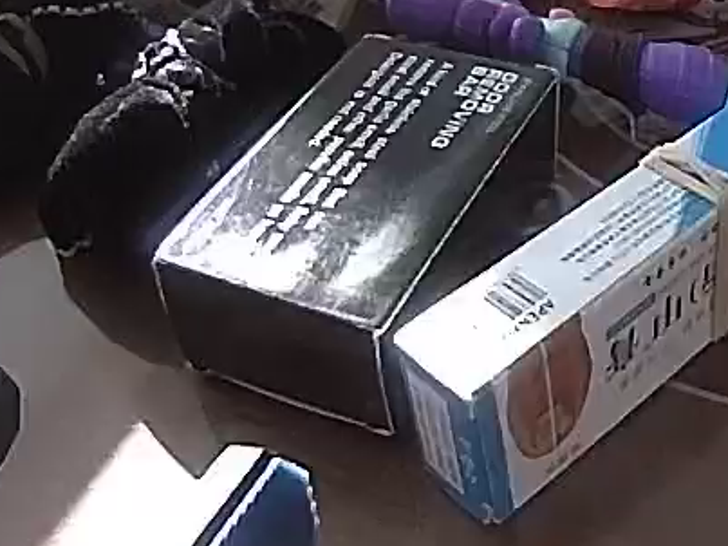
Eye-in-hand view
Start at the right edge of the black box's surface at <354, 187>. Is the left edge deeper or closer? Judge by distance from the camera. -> Deeper.
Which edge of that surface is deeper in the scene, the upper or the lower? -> The upper edge.
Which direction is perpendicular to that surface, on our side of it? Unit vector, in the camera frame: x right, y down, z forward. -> (-0.12, -0.74, -0.66)
